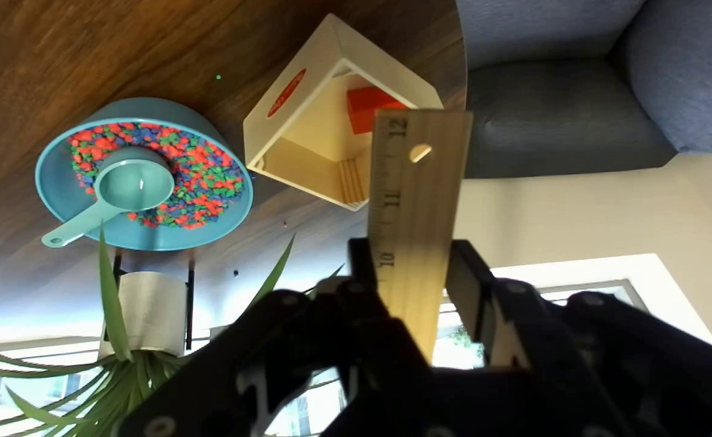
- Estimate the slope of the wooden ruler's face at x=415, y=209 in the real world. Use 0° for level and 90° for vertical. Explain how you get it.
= Normal (right, down, forward): x=0.05, y=0.37, z=-0.93
Up: x=0.18, y=0.81, z=-0.56
Result: 34°
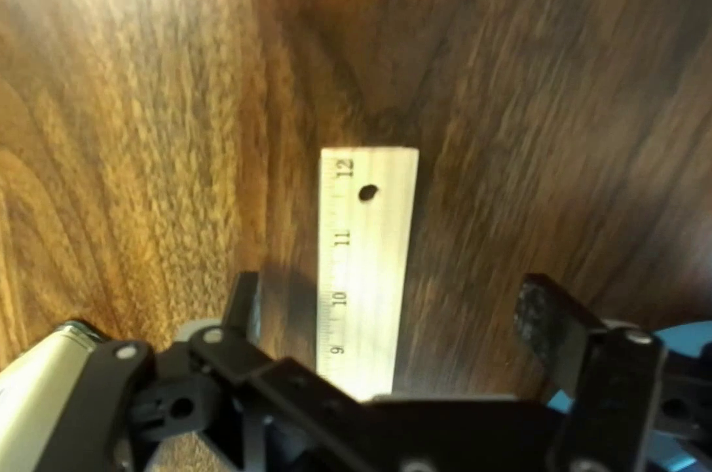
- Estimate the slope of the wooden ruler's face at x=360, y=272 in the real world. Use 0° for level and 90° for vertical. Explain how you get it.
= Normal (right, down, forward): x=0.13, y=0.49, z=-0.86
Up: x=0.16, y=0.47, z=-0.87
Result: 2°
